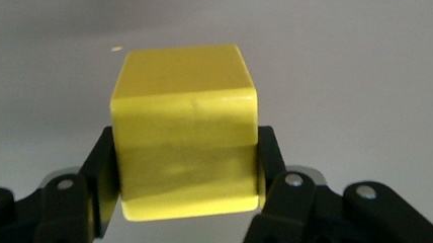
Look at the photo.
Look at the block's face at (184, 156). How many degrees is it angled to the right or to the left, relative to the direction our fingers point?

3° right.

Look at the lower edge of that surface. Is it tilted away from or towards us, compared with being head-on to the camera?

Away.

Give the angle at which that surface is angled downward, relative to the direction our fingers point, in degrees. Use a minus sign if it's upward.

5

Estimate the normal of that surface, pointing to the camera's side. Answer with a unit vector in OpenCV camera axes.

(0.07, 0.47, -0.88)

